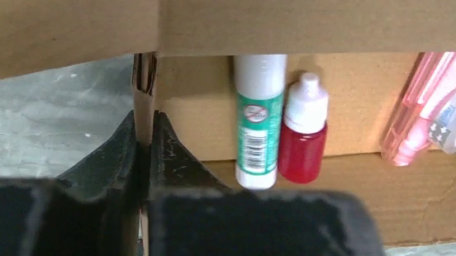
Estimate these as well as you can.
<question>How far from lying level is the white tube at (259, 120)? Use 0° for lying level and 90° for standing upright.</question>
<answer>3°</answer>
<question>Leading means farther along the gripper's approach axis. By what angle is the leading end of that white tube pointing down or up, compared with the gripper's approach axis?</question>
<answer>72° up</answer>
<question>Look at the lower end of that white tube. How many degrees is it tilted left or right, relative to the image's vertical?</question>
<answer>3° left</answer>
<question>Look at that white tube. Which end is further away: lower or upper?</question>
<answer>Lower</answer>
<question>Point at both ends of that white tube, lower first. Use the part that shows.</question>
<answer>(256, 189) and (263, 54)</answer>
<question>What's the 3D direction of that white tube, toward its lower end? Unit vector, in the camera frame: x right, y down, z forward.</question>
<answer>(0.00, 0.74, 0.67)</answer>
